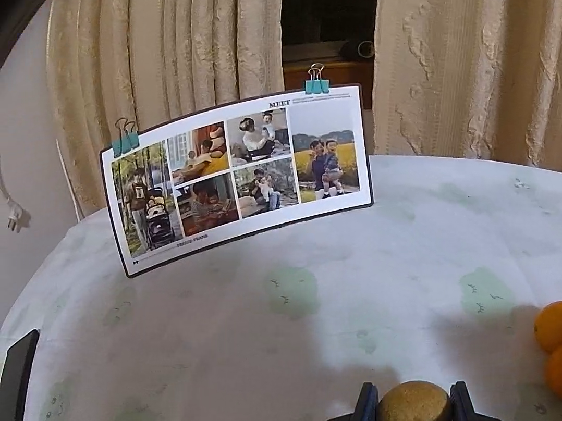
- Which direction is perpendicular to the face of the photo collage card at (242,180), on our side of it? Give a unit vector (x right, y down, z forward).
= [0.10, 0.10, -0.99]
